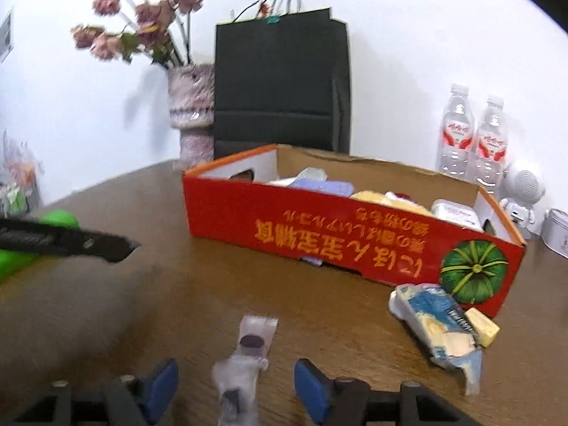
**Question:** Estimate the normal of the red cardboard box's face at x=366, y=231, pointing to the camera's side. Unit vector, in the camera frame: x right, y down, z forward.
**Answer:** [-0.42, 0.35, -0.84]

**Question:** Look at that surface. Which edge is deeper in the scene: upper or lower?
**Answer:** the lower edge

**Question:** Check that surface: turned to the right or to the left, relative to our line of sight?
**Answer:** to the left

